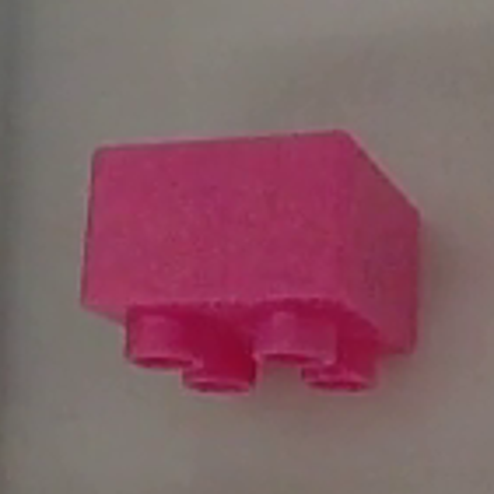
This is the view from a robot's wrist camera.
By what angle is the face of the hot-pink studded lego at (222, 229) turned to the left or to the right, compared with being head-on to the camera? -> 23° left
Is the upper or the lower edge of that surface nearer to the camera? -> Lower
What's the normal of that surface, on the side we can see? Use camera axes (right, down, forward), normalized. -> x=-0.36, y=-0.22, z=-0.91
